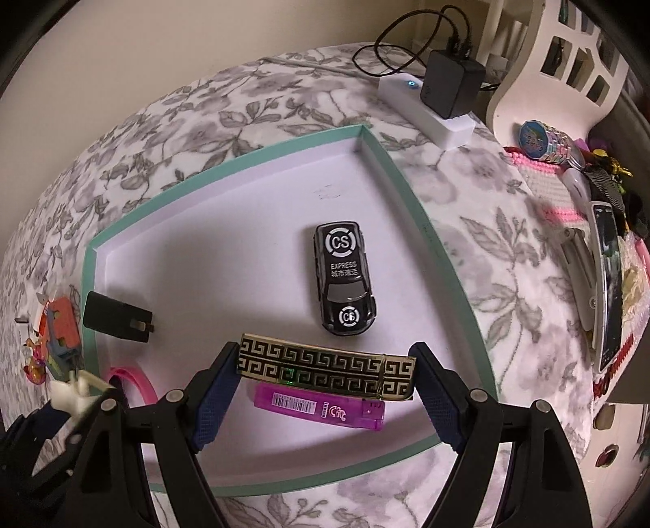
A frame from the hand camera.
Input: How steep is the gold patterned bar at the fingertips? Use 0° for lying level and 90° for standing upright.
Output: 1 deg
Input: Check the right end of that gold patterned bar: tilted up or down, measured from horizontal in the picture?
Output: down
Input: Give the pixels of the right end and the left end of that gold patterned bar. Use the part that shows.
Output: x=414, y=382 and x=238, y=353
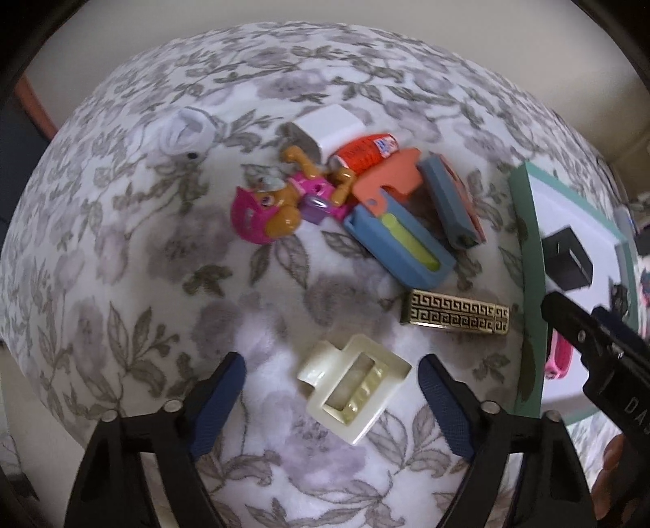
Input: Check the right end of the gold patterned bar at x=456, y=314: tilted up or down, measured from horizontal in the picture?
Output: down
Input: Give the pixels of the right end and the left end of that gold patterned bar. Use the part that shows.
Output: x=510, y=322 and x=402, y=305
